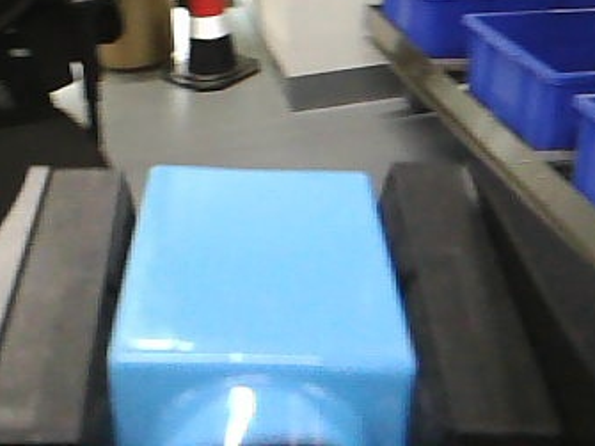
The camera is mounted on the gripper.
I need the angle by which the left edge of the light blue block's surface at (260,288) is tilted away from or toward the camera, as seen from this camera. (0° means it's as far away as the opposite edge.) 5 degrees toward
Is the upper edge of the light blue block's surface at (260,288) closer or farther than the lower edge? Farther
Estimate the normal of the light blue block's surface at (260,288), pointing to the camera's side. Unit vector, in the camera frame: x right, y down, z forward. x=0.07, y=-0.81, z=-0.58
